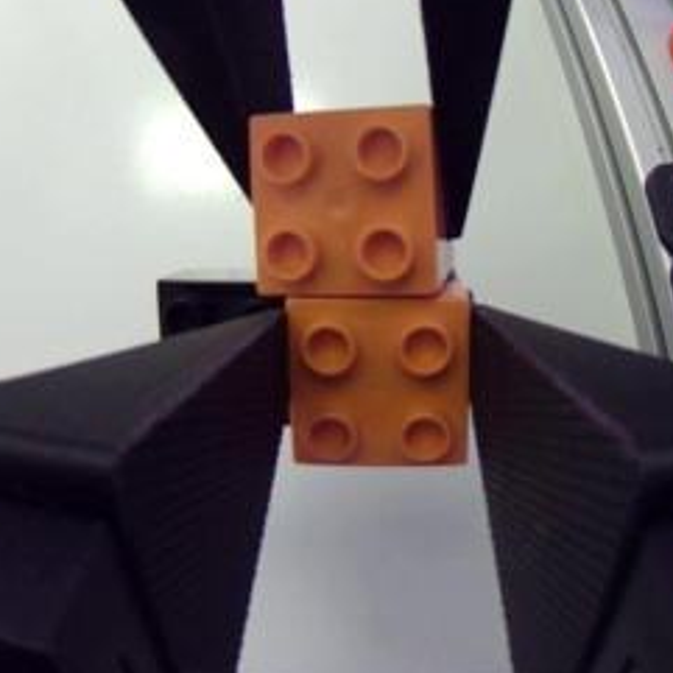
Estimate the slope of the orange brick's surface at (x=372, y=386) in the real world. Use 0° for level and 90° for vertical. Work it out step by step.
Normal (right, down, forward): (-0.15, 0.26, -0.95)
Up: (-0.01, -0.24, -0.97)
Result: 30°.
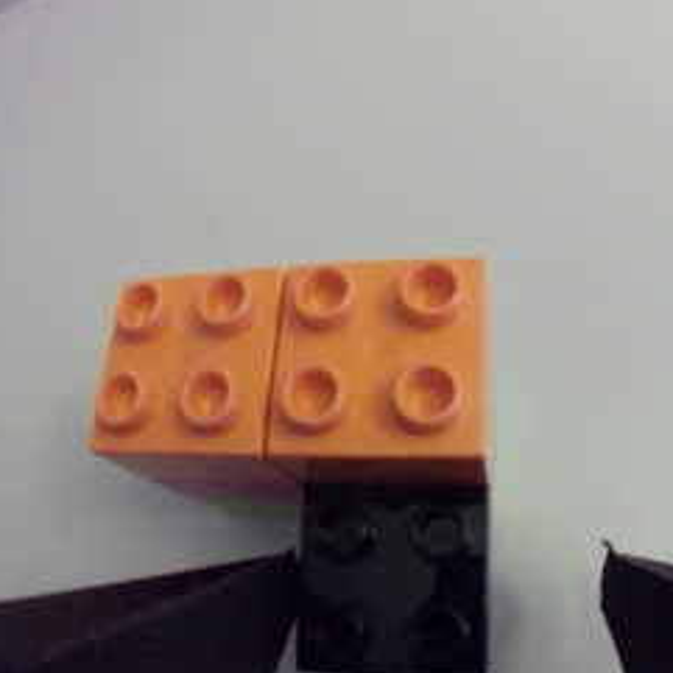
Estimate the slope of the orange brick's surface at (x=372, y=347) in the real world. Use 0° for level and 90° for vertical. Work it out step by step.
Normal (right, down, forward): (-0.25, -0.37, -0.89)
Up: (-0.25, -0.42, -0.87)
Result: 3°.
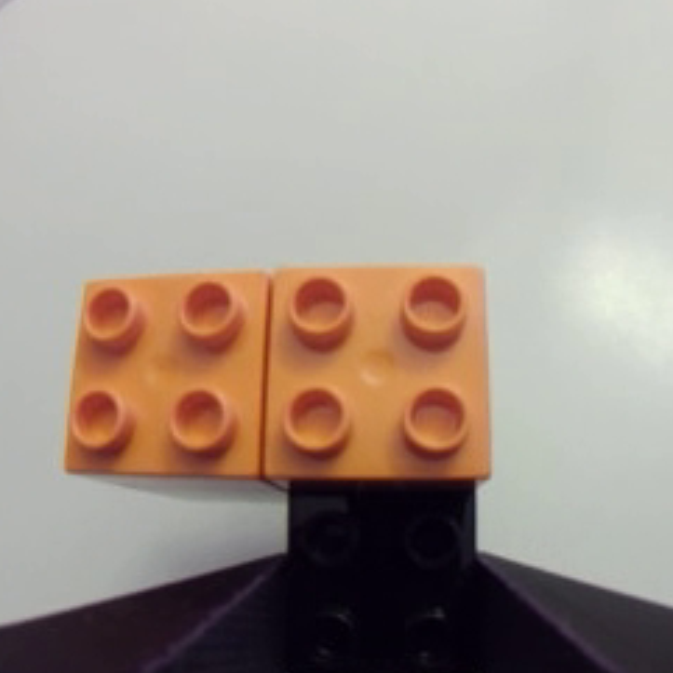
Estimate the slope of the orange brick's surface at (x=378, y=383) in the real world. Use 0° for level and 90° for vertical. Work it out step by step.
Normal (right, down, forward): (-0.12, -0.23, -0.97)
Up: (-0.19, -0.50, -0.85)
Result: 17°.
